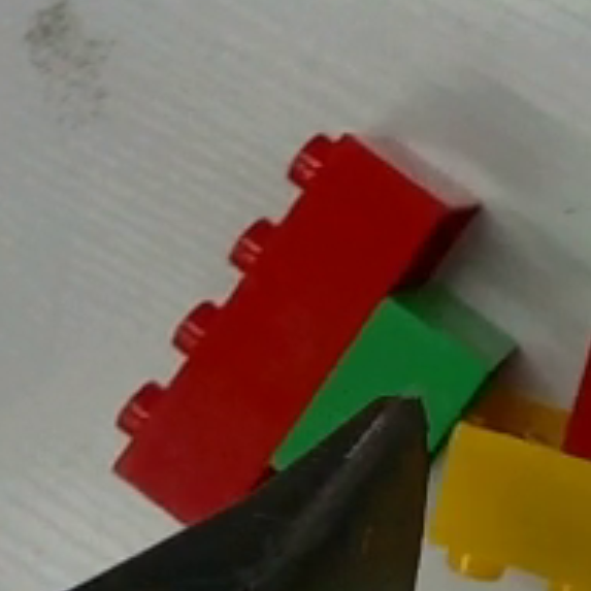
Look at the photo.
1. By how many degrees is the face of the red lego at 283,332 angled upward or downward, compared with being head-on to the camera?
down by 7 degrees
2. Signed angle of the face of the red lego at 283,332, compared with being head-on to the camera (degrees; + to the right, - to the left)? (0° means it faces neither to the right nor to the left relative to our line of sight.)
-19
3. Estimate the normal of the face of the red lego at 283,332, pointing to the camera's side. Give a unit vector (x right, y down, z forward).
x=-0.32, y=0.09, z=-0.94
